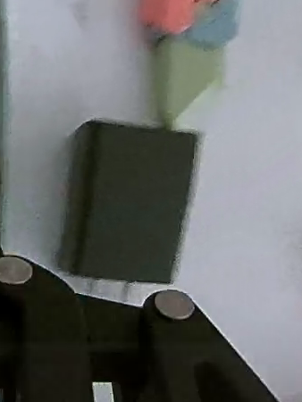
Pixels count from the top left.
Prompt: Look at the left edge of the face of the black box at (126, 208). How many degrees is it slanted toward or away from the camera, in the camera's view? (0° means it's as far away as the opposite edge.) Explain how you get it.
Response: Normal (right, down, forward): x=0.32, y=0.00, z=-0.95
Result: 16° toward.

